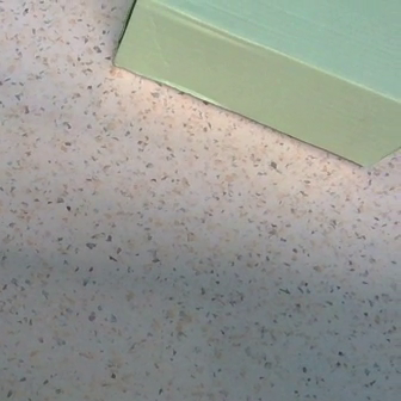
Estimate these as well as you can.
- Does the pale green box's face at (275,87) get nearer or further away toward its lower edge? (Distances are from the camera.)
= further away
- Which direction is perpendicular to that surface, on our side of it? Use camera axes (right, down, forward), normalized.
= x=-0.20, y=0.77, z=-0.60
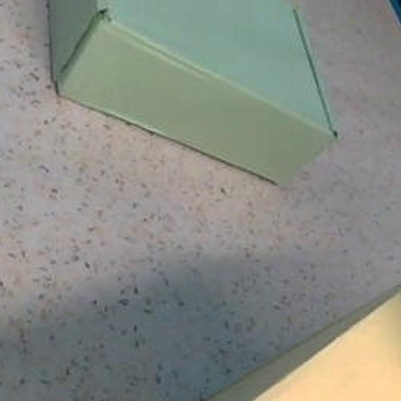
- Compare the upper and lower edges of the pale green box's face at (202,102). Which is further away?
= lower
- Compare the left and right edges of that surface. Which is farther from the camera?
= right
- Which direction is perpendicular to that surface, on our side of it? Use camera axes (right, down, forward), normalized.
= x=0.21, y=0.75, z=-0.63
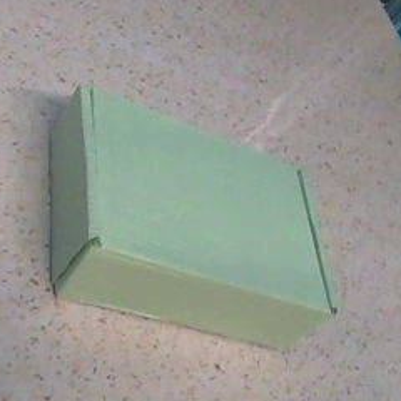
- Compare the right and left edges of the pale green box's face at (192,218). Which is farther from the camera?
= right
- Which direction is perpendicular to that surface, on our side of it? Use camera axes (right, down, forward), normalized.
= x=0.57, y=-0.58, z=-0.58
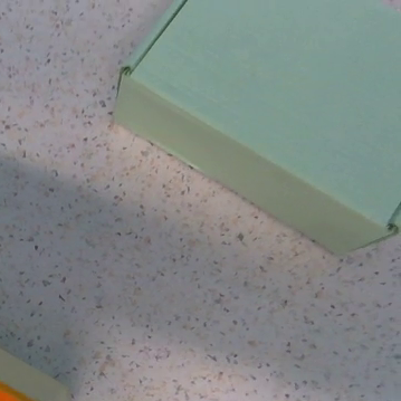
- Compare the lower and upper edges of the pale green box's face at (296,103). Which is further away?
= upper
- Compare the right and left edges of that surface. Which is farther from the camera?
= right
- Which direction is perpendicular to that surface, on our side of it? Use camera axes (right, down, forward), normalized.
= x=0.24, y=-0.34, z=-0.91
